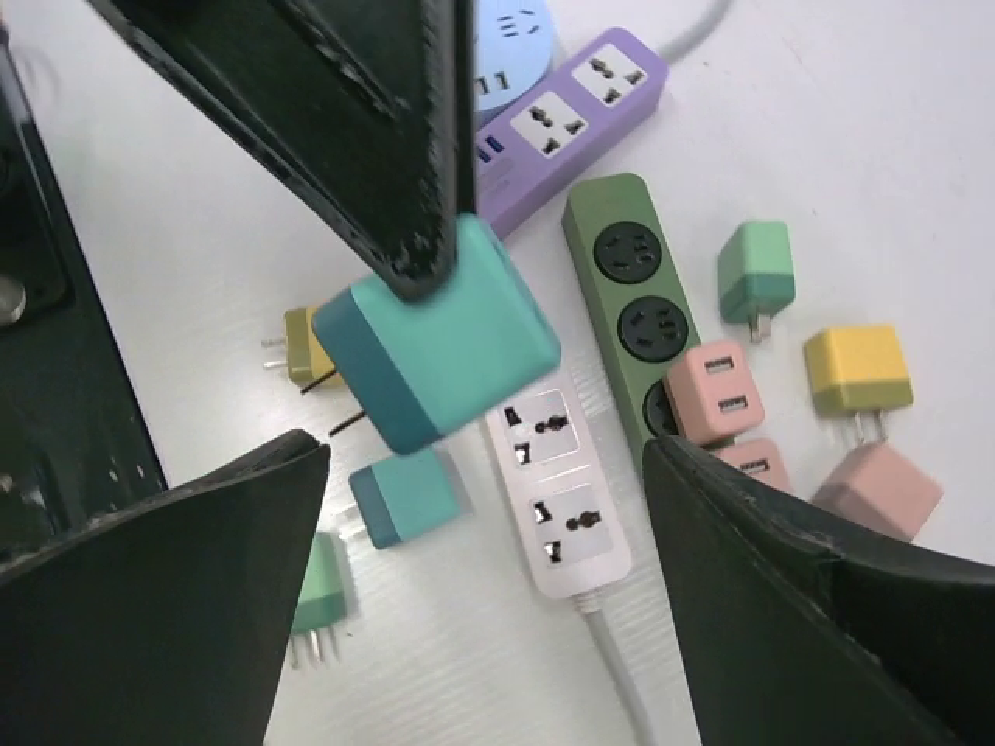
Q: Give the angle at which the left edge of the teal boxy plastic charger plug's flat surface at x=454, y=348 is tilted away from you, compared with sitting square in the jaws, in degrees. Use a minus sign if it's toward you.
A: 5
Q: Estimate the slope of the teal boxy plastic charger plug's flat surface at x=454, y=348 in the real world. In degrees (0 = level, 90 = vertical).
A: 28 degrees.
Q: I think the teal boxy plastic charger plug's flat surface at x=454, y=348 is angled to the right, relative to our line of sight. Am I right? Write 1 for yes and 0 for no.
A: 0
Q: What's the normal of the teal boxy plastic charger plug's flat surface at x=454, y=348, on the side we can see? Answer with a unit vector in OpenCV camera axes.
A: (-0.08, 0.24, -0.97)
